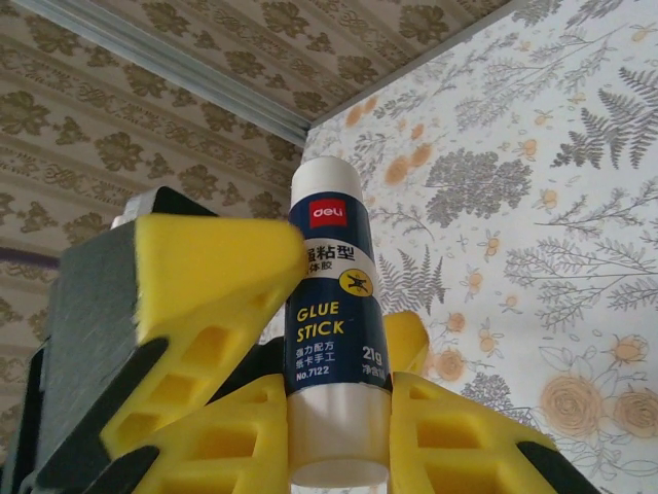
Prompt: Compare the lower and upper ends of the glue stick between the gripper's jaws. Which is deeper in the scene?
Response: Upper.

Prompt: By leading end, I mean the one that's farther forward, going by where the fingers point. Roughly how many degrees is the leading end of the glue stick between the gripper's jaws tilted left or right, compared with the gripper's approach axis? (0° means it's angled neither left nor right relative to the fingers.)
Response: Left by 1°.

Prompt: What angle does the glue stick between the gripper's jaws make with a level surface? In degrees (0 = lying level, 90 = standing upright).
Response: 6°.

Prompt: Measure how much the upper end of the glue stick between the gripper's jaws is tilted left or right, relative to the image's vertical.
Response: Left by 2°.

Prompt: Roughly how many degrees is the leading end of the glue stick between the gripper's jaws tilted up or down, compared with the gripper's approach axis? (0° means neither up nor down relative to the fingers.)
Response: Up by 25°.

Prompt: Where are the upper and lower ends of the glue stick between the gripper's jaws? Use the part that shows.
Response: <330, 157> and <341, 487>

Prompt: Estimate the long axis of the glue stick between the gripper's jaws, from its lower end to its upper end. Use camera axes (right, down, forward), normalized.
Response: [-0.02, -0.77, 0.64]

